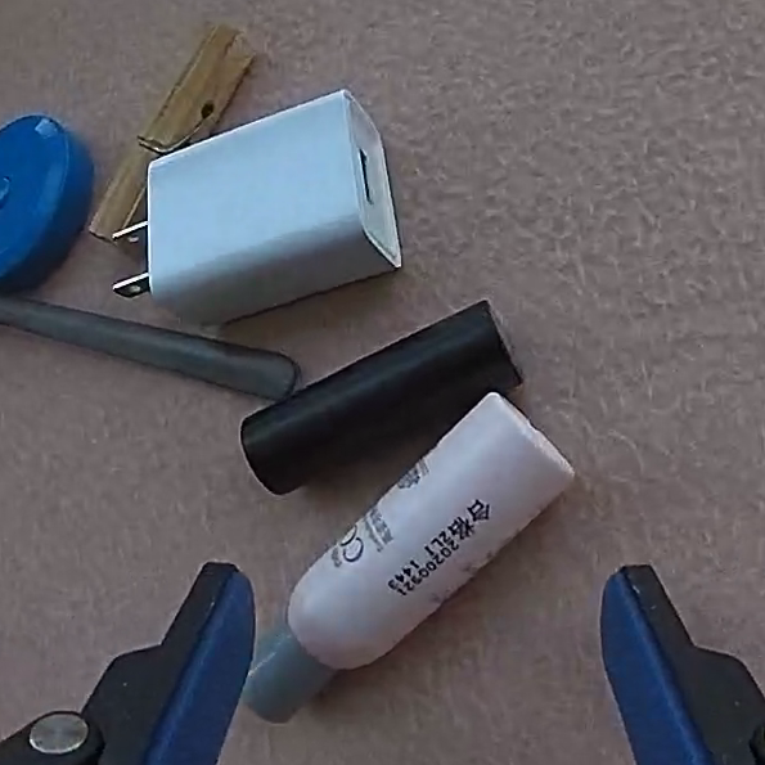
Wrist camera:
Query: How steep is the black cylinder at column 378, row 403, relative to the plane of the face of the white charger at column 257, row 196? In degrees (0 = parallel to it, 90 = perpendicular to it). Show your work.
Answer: Ends: right column 506, row 340; left column 250, row 466
Axis, left to right (right, down, forward): [0.88, -0.44, -0.20]
Other normal: [-0.33, -0.19, -0.93]
Result: 1°
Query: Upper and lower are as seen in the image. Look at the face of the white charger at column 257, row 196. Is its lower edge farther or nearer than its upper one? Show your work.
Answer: Normal (right, down, forward): [-0.33, -0.19, -0.93]
Result: nearer
